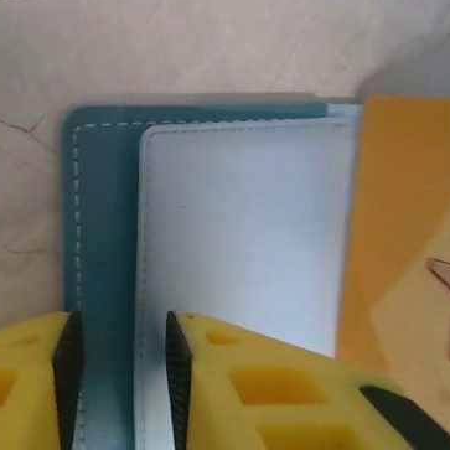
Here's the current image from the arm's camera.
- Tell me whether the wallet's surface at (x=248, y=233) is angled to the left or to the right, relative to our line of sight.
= To the right.
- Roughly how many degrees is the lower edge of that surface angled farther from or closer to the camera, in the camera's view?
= Farther from the camera by 19 degrees.
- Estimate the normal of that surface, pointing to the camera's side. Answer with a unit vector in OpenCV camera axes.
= (0.51, 0.27, -0.82)
